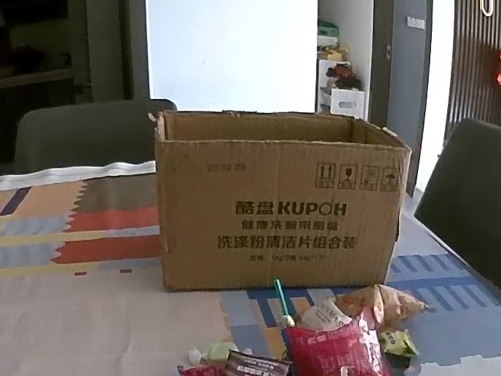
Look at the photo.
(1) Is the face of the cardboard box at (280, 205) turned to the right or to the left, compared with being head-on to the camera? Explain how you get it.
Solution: Normal (right, down, forward): (0.13, 0.36, -0.93)
Result: to the right
